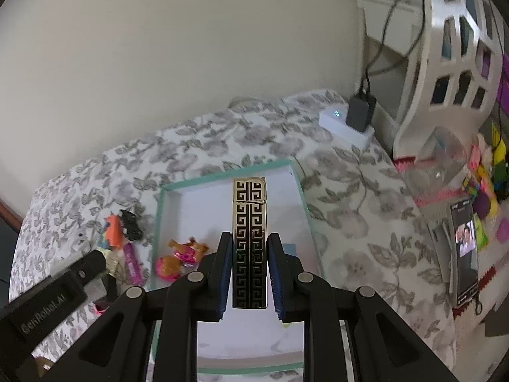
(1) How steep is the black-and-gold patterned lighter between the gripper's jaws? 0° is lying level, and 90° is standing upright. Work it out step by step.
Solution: Ends: lower [248, 308]; upper [251, 177]
Axis, upper to lower (right, down, forward): x=-0.01, y=0.95, z=-0.31
Up: x=-0.16, y=-0.55, z=-0.82
Result: 15 degrees.
